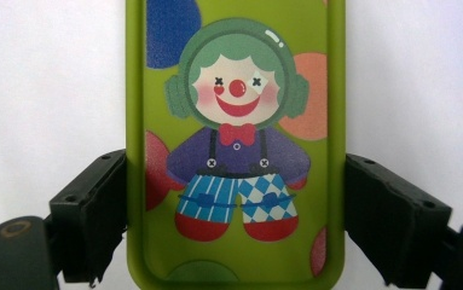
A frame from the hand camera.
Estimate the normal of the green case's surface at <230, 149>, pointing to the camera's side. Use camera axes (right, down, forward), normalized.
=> [0.11, 0.01, -0.99]
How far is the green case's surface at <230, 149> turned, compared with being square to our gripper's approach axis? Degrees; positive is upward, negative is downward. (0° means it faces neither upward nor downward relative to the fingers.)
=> 17
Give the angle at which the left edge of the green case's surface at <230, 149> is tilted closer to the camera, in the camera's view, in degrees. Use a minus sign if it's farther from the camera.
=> 6
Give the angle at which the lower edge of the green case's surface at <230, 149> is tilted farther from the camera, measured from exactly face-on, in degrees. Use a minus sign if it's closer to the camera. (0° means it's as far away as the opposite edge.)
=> 2
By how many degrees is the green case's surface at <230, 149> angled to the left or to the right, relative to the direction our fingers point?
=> to the right by 1°
